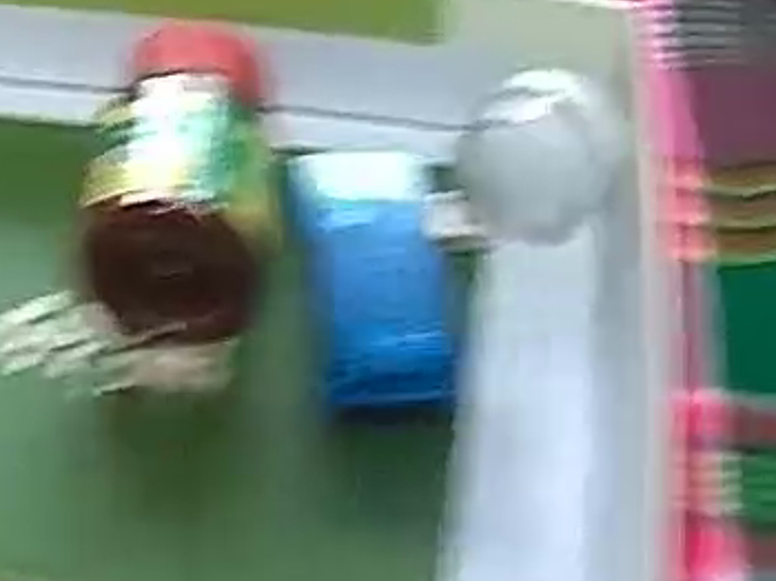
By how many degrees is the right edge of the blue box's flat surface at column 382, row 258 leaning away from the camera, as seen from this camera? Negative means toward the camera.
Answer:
10
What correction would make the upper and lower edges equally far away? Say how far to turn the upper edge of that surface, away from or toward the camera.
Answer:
turn it toward the camera by 45°
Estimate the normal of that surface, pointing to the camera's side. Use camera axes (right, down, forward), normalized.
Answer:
x=0.13, y=-0.68, z=-0.72
